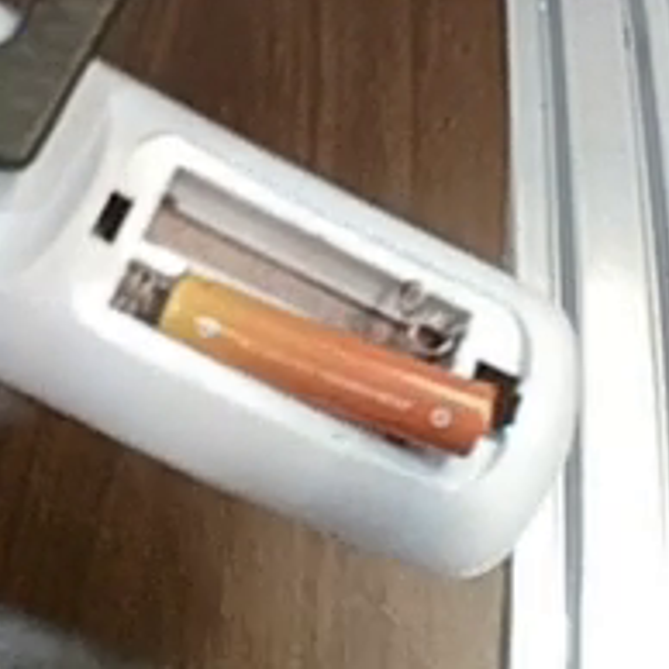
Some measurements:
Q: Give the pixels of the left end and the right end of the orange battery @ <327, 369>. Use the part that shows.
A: <167, 296> and <490, 436>
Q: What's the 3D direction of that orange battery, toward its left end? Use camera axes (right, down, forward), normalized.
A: [-0.91, -0.41, -0.04]
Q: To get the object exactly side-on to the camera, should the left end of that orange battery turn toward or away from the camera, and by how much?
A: turn it away from the camera by 3°
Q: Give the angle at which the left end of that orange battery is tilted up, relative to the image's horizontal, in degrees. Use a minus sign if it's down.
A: 24
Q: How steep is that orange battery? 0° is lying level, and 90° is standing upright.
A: 4°
